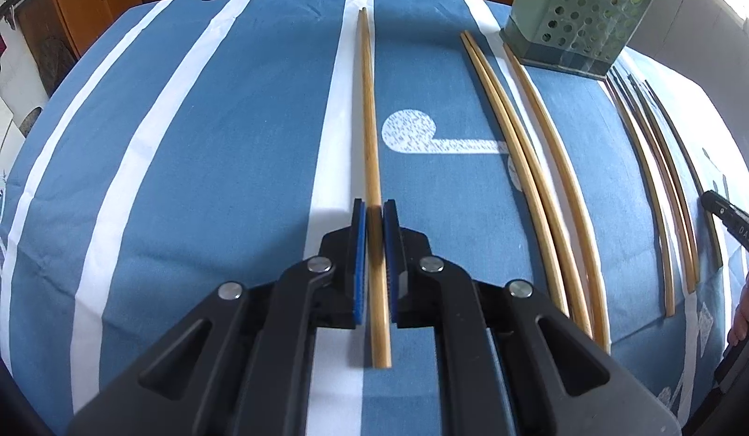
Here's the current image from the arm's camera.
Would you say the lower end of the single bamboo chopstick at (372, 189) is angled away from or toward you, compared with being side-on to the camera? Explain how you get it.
Ends: lower (381, 368); upper (364, 7)
Axis, upper to lower (right, down, forward): [0.05, 0.92, -0.40]
Result: Toward
